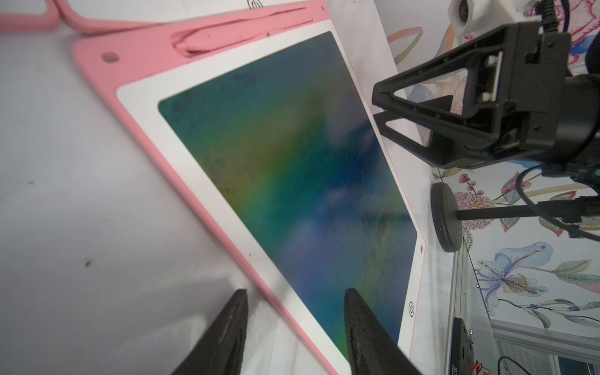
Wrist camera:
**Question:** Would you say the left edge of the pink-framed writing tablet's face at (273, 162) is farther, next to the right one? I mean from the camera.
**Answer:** Nope

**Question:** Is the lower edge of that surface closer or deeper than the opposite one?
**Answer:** Closer

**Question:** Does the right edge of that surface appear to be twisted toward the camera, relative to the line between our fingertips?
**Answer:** Nope

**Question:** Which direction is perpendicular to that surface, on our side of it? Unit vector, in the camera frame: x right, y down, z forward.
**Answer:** x=0.70, y=-0.16, z=-0.69

